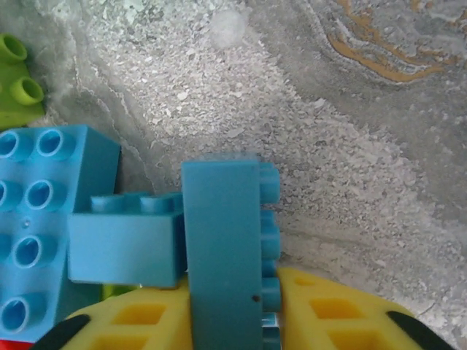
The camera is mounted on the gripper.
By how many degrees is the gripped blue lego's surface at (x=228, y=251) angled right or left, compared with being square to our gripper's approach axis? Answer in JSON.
{"direction": "left", "degrees": 2}
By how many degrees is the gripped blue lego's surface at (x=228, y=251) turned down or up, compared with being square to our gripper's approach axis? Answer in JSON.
{"direction": "up", "degrees": 20}
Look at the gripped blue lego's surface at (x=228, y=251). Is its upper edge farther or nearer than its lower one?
Nearer
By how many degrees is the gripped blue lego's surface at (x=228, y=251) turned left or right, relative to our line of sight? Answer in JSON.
{"direction": "left", "degrees": 4}
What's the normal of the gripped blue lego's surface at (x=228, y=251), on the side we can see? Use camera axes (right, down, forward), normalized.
x=-0.04, y=0.10, z=-0.99
